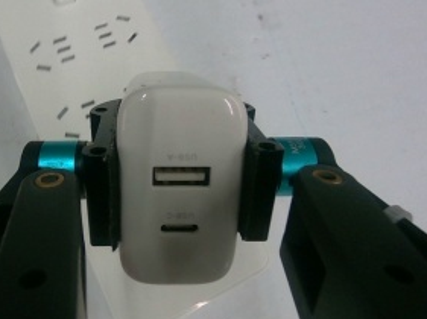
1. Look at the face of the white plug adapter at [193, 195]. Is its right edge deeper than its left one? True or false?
True.
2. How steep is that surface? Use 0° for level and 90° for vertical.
29°.
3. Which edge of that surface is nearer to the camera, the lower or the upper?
The upper edge.
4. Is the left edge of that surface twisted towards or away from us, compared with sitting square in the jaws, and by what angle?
5° towards us.
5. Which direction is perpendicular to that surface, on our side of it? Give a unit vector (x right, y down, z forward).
[0.29, 0.27, -0.92]
